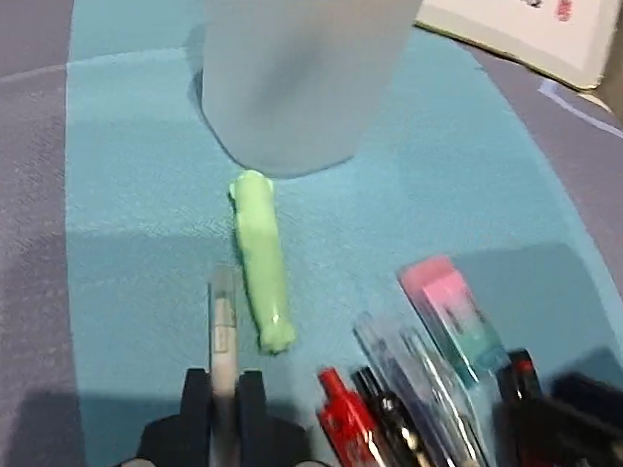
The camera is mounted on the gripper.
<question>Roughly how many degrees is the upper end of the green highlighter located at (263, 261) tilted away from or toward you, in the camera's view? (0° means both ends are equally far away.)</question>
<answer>away from me by 27°</answer>
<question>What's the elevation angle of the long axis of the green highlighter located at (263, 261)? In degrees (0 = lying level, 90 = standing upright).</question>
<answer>3°</answer>
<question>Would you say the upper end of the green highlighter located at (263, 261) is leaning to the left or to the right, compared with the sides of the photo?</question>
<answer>to the left</answer>
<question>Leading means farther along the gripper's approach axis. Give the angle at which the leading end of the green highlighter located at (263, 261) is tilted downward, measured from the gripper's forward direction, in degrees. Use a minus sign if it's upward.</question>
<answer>-49</answer>
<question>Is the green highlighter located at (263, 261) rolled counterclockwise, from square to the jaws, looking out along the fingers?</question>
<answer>yes</answer>
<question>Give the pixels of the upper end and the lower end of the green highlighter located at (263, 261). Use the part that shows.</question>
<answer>(248, 170) and (278, 353)</answer>
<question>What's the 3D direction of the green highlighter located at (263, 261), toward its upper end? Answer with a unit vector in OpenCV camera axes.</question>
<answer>(-0.19, -0.86, 0.47)</answer>
